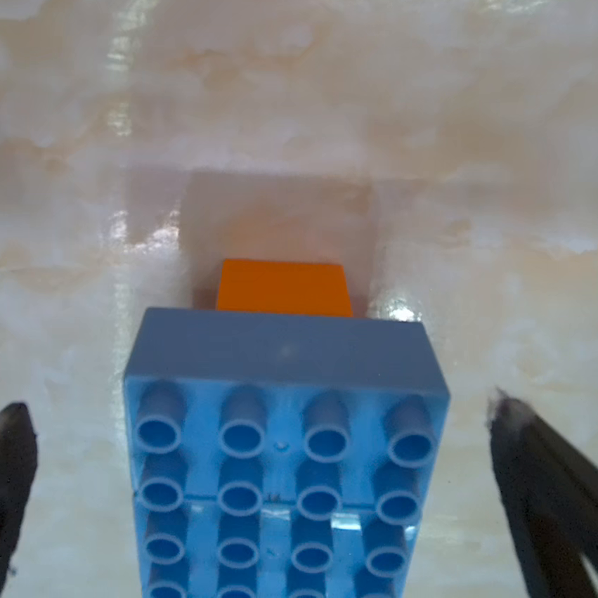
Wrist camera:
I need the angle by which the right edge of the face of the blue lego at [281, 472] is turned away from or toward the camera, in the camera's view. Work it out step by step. Normal (right, down, forward): [0.08, 0.54, -0.84]
Result: 3 degrees away
